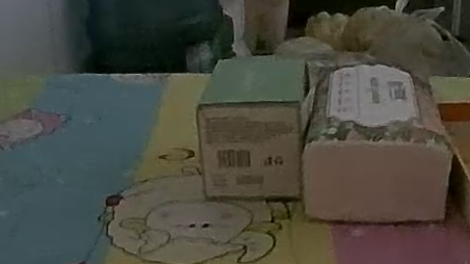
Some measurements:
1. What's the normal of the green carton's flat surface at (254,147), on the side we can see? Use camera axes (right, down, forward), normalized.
[-0.13, 0.35, -0.93]
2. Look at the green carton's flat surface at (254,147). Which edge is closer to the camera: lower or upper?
Upper.
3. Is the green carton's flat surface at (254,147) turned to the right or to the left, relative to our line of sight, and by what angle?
6 degrees left.
